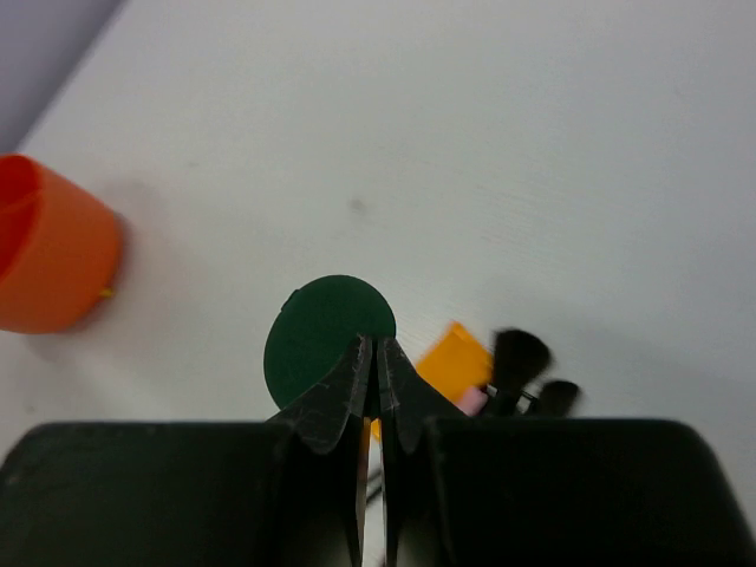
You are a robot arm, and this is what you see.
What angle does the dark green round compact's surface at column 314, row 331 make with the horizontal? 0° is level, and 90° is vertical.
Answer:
8 degrees.
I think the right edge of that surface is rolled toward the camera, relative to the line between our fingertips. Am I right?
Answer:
Yes.
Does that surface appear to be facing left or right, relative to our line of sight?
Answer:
Left.
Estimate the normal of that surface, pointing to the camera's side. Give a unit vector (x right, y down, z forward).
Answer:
x=-0.25, y=-0.22, z=-0.94
